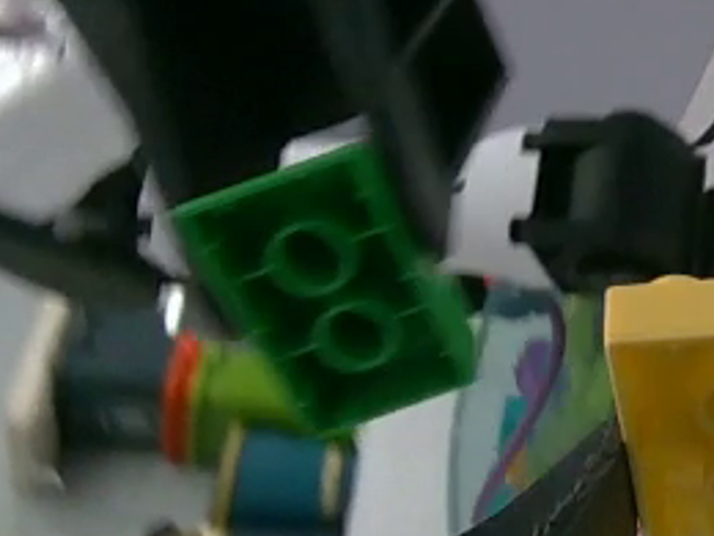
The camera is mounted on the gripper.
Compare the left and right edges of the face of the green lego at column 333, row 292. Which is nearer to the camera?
right
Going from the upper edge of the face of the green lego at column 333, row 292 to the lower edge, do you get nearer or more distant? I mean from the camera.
more distant
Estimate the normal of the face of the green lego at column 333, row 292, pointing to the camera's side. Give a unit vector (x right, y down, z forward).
(-0.13, 0.35, -0.93)
